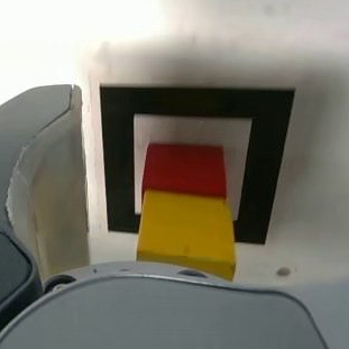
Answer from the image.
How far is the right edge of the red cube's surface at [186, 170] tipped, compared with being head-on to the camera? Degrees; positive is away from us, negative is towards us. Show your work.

Normal (right, down, forward): x=0.06, y=-0.79, z=-0.61
Result: 7

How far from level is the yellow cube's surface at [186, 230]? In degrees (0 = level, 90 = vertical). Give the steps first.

Normal (right, down, forward): x=0.08, y=-0.79, z=-0.61
Up: x=-0.03, y=0.60, z=-0.80
Result: 89°

